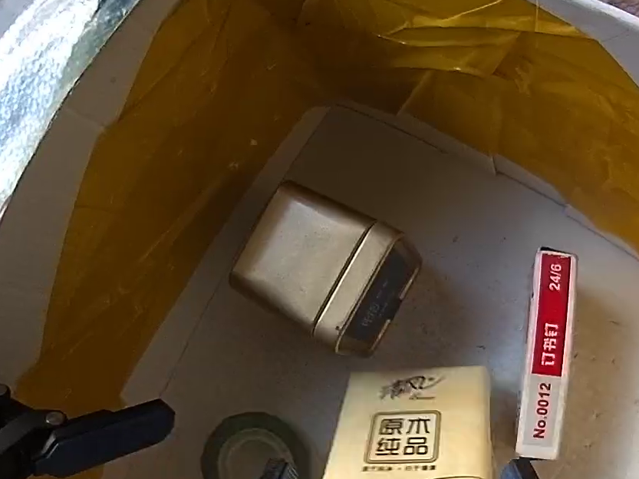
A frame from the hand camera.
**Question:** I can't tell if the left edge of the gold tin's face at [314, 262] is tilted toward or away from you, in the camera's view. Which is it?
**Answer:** Away from me.

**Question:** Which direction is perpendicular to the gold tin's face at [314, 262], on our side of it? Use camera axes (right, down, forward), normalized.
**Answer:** [-0.38, -0.27, -0.88]

